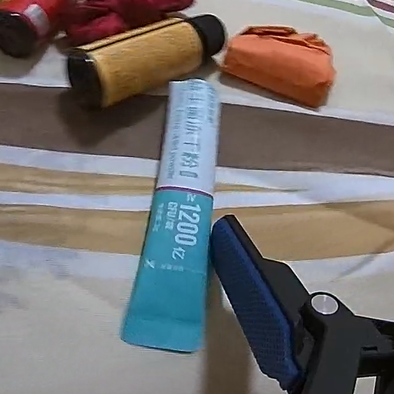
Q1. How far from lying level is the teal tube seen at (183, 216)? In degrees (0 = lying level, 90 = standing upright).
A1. 4°

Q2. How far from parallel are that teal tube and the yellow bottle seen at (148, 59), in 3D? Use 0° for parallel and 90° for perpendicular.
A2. 46°

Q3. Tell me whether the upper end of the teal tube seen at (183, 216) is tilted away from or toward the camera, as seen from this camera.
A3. Away from the camera

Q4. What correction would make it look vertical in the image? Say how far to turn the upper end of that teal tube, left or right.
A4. Turn it 7° left

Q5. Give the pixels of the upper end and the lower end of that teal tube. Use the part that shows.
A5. (195, 79) and (161, 350)

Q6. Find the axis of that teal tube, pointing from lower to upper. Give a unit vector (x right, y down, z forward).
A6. (0.08, -0.92, 0.39)

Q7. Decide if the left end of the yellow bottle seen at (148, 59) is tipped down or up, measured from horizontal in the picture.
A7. Down

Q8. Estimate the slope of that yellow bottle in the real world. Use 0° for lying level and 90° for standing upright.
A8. 4°

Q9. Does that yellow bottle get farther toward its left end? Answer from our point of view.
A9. No

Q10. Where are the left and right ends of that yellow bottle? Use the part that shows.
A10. (71, 90) and (225, 29)

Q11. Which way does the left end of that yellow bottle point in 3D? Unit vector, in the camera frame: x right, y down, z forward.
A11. (-0.70, 0.47, -0.54)

